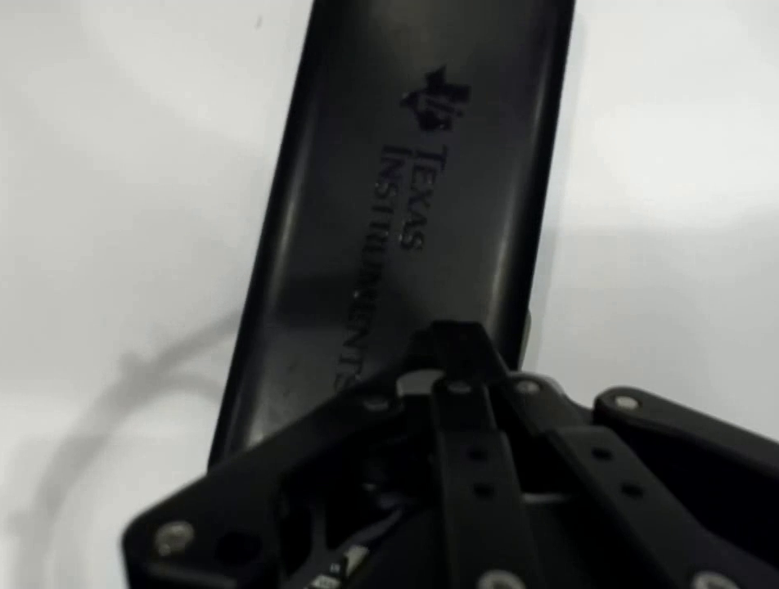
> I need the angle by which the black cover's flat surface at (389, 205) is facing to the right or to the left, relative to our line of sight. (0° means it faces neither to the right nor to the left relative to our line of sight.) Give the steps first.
Normal (right, down, forward): (0.04, -0.12, -0.99)
Result: Right by 2 degrees.
